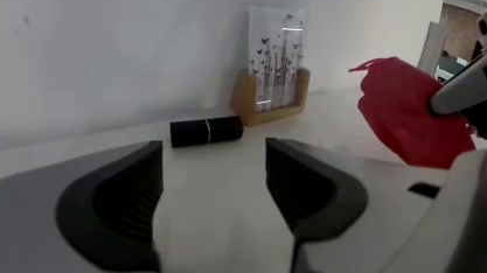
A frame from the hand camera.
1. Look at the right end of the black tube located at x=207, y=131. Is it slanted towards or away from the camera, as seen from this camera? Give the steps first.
Ends: right x=243, y=125; left x=170, y=136
Axis, left to right (right, down, forward): x=0.89, y=-0.19, z=0.42
Result: away
